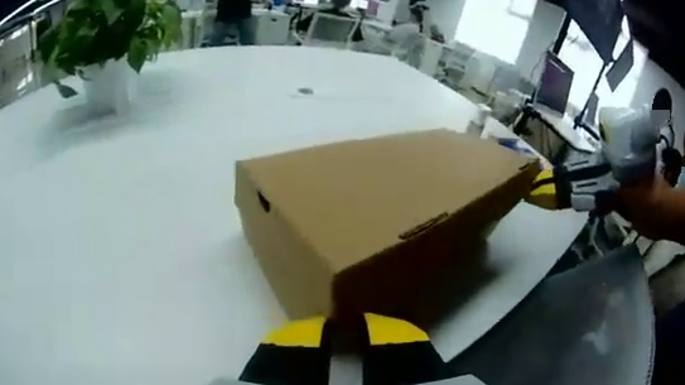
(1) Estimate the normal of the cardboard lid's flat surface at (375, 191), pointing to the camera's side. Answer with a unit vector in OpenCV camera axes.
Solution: [0.07, -0.87, -0.49]
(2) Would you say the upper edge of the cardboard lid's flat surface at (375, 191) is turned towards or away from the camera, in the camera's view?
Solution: away from the camera
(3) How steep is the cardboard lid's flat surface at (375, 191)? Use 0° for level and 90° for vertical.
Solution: 14°
